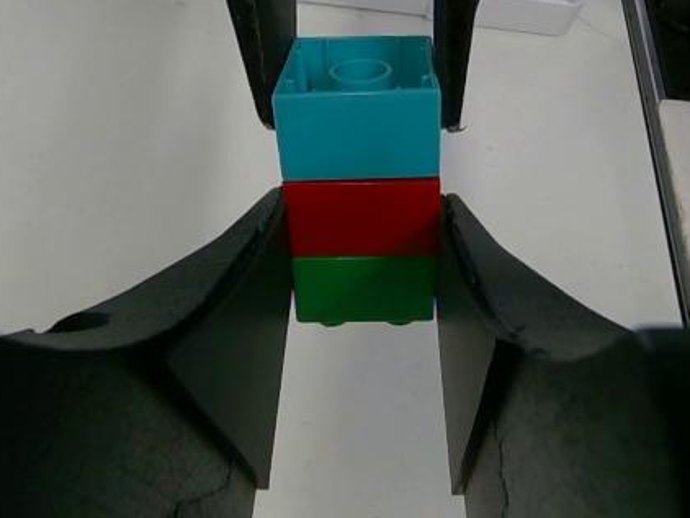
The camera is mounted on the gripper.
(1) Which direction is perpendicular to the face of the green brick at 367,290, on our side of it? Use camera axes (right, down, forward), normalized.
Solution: x=-0.05, y=0.66, z=-0.75
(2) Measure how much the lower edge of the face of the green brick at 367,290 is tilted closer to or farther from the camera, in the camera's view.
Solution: 44 degrees farther from the camera
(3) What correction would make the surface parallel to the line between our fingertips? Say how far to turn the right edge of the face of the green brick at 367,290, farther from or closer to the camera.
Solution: turn it 1 degree closer to the camera
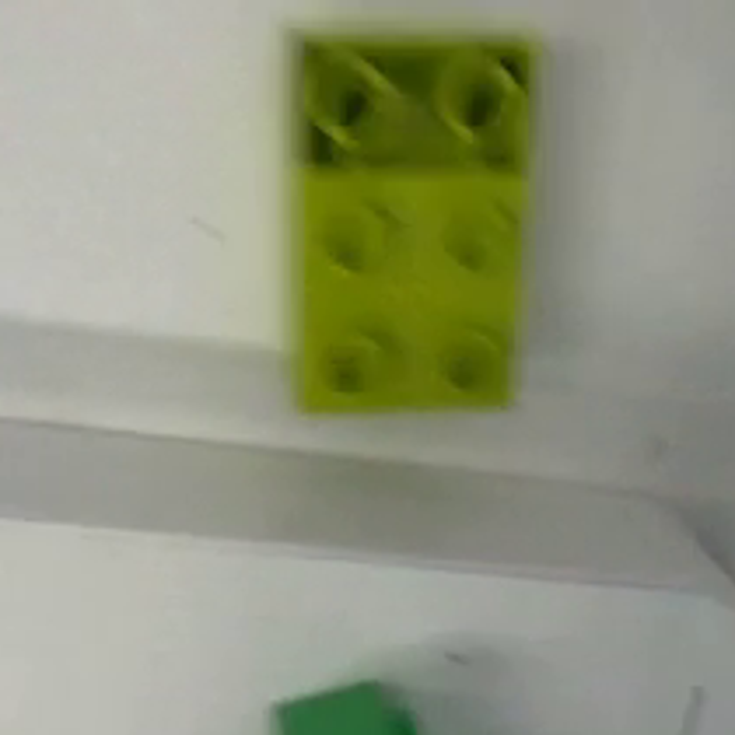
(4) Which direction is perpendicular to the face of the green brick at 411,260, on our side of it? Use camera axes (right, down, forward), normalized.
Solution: x=0.11, y=0.24, z=-0.96
